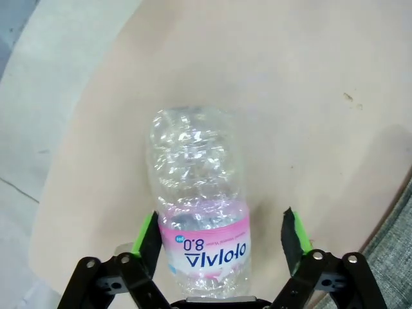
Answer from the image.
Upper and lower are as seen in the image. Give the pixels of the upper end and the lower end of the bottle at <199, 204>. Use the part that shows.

<179, 106> and <221, 301>

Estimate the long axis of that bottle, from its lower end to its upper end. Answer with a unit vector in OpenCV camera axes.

[-0.21, -0.98, 0.06]

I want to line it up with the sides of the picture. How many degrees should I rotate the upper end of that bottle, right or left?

Turn it 12 degrees right.

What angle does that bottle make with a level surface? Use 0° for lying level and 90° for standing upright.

13 degrees.

